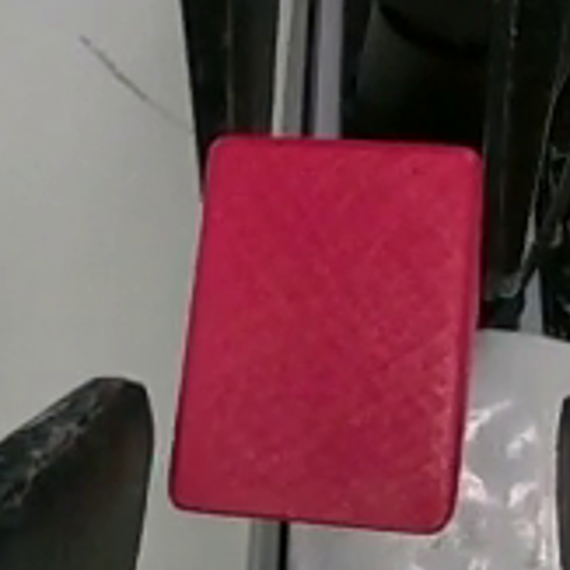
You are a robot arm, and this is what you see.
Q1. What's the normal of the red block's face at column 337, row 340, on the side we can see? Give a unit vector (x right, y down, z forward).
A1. [-0.13, -0.31, -0.94]

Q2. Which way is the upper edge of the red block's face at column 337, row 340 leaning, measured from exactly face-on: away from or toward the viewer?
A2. Away.

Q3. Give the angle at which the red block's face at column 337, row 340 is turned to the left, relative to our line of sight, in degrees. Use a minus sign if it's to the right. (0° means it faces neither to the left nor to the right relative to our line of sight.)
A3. 6

